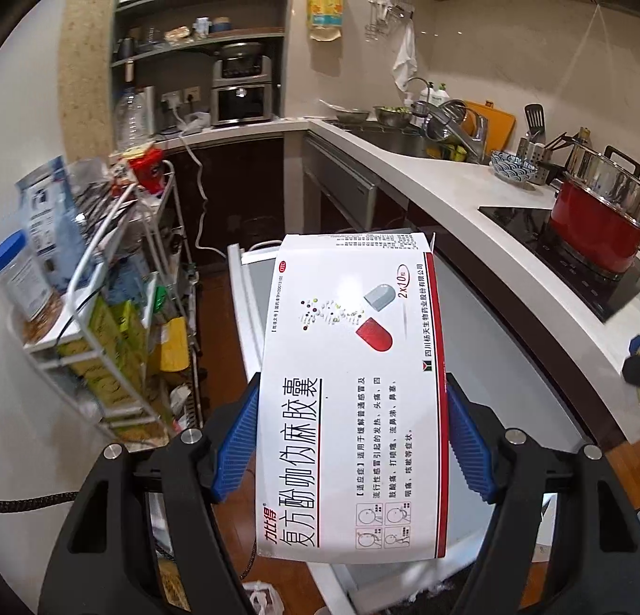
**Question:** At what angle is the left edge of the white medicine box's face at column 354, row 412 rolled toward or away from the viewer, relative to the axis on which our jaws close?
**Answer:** Away by 1 degree.

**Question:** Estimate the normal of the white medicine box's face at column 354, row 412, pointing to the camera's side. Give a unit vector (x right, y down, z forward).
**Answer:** [-0.11, -0.42, -0.90]

